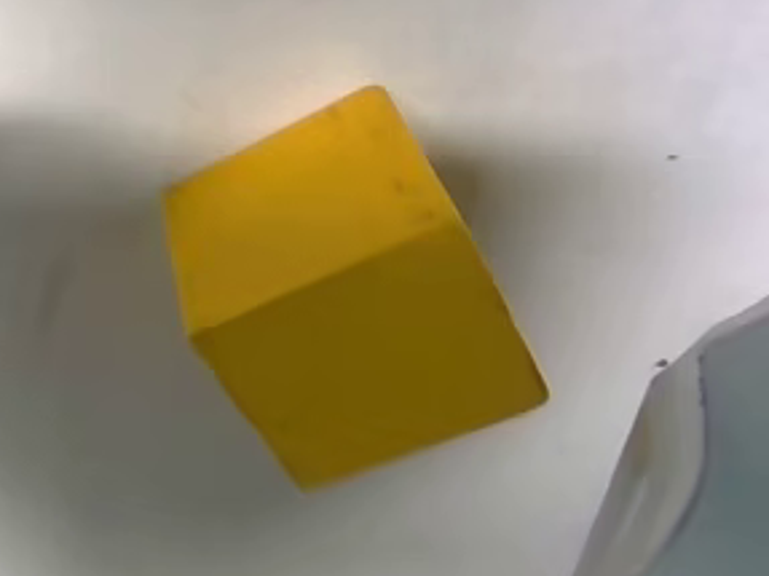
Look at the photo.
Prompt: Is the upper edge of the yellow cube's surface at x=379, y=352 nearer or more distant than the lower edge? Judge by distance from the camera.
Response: nearer

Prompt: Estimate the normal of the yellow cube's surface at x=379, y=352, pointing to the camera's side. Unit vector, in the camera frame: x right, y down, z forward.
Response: [0.24, 0.55, -0.80]

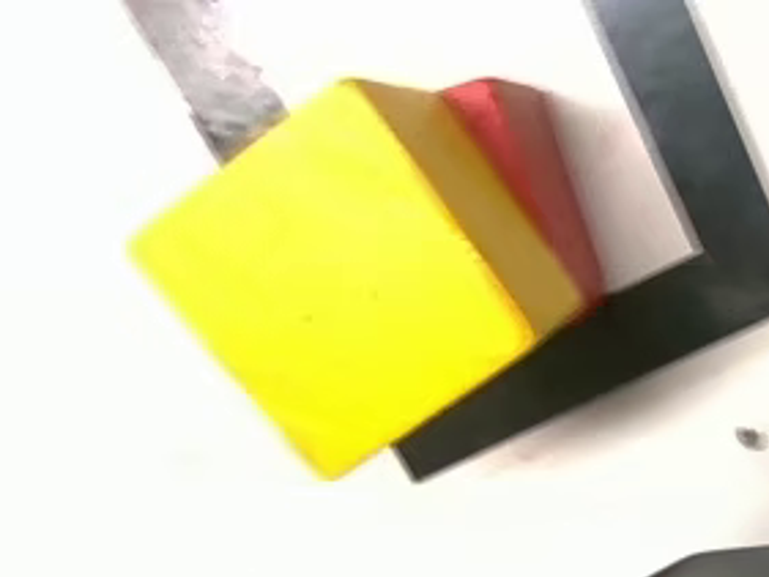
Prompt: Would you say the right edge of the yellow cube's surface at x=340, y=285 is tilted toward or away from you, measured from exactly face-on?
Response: toward

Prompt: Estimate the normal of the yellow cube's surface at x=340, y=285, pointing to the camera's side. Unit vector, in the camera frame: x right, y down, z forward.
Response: [-0.31, 0.10, -0.95]

